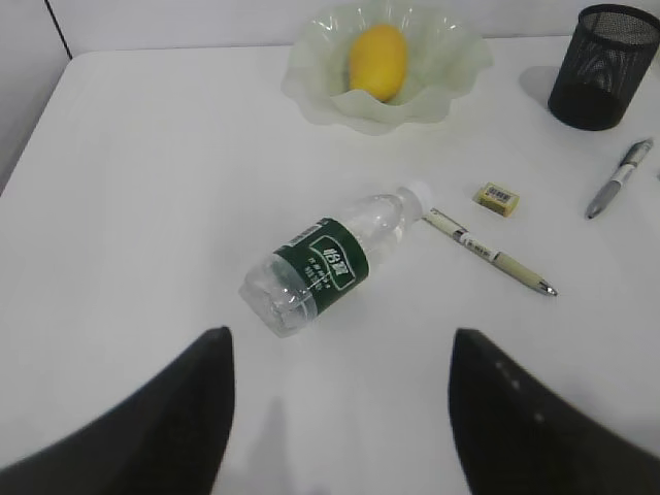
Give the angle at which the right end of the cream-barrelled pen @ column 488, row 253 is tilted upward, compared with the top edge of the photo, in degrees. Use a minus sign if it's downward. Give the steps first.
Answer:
Ends: right column 556, row 296; left column 426, row 213
Result: -32
